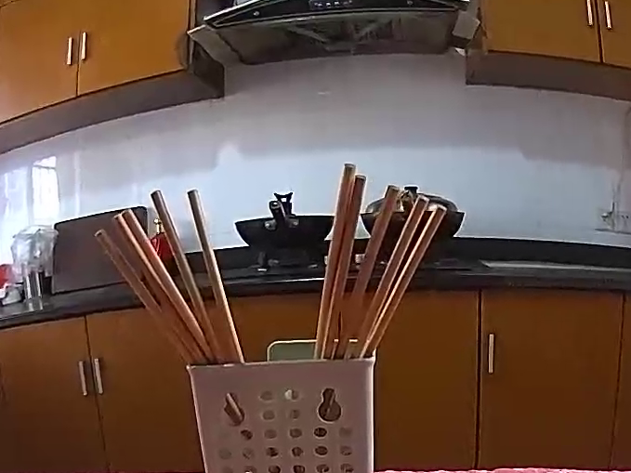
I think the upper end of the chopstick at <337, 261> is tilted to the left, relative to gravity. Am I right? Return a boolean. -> false
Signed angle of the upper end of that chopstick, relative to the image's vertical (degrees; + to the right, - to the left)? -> 11
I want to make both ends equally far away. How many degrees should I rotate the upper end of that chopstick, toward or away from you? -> turn it 26 degrees away from me
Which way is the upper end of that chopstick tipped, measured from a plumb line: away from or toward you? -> toward me
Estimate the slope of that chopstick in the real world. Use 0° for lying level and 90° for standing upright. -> 64 degrees
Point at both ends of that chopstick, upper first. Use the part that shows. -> <357, 165> and <319, 358>
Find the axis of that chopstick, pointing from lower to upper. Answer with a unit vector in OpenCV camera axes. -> [0.14, -0.91, -0.39]
